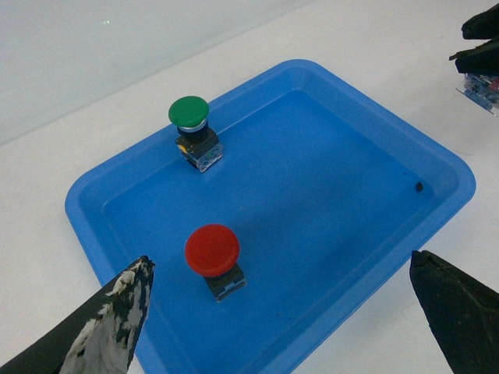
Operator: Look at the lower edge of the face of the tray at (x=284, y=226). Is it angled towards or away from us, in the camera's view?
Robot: towards us
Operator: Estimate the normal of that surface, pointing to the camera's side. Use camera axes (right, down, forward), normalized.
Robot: [-0.07, -0.55, -0.83]
